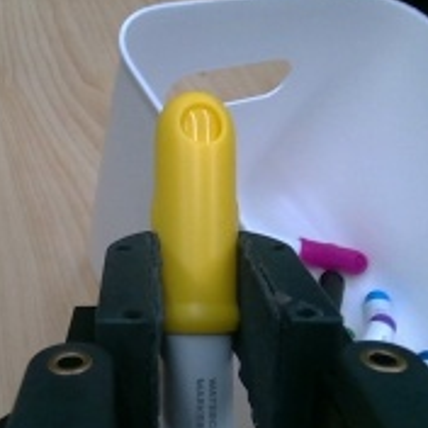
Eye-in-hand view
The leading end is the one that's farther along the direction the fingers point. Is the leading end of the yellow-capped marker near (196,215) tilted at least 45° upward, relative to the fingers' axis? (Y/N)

Y

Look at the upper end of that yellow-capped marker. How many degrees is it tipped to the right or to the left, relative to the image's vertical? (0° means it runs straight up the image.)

0°

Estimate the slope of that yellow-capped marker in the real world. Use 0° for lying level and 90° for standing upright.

23°

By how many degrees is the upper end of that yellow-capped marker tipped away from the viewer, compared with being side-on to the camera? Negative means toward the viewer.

18

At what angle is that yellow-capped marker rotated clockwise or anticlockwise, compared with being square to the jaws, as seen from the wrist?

1° clockwise

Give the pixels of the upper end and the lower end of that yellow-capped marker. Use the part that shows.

(197,93) and (196,334)

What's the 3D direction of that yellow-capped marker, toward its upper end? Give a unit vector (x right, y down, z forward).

[-0.01, -0.96, 0.29]

